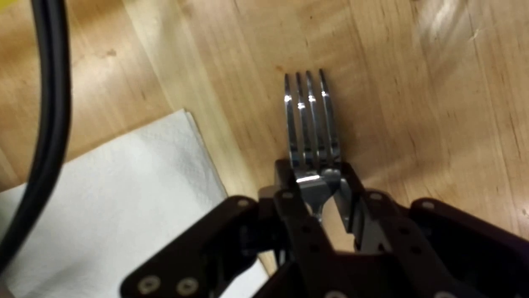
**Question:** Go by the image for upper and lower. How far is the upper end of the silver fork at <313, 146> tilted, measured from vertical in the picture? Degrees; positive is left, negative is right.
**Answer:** 6

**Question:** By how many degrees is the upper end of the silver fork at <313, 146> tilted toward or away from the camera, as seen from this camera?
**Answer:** Away by 6 degrees.

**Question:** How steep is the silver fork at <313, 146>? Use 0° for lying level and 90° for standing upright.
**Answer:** 19 degrees.

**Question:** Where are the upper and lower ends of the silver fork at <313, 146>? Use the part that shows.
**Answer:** <305, 71> and <321, 222>

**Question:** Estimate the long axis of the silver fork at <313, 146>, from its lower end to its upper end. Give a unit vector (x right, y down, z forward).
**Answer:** x=-0.09, y=-0.99, z=0.10

